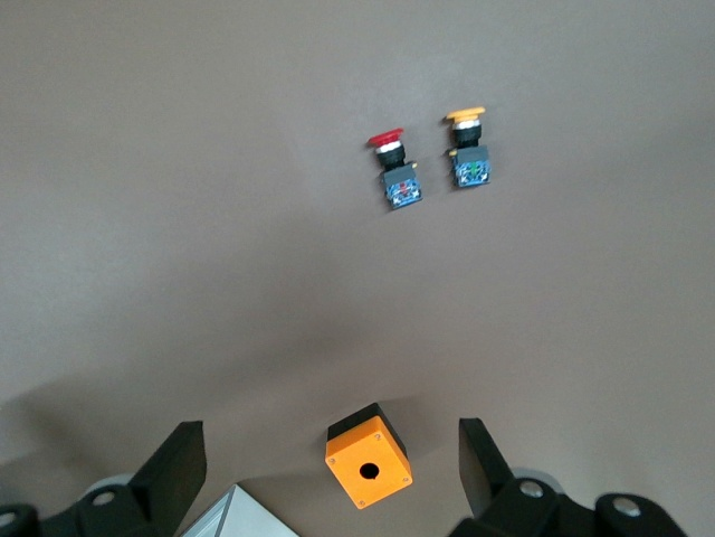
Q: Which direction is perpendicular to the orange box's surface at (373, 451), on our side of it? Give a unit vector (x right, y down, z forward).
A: (0.01, 0.21, -0.98)
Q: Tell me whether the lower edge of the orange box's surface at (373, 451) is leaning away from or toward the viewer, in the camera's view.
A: Away from the viewer
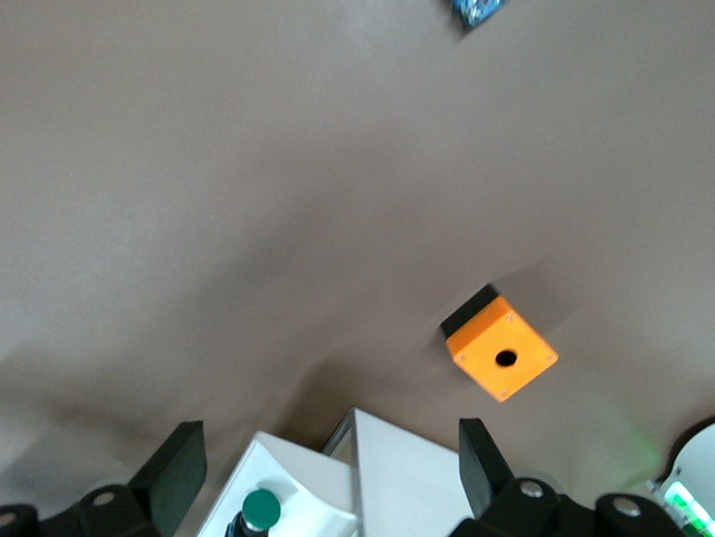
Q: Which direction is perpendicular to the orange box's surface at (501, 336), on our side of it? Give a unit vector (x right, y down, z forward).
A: (0.03, 0.39, -0.92)
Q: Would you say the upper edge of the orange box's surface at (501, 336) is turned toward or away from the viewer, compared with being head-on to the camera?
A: Toward the viewer
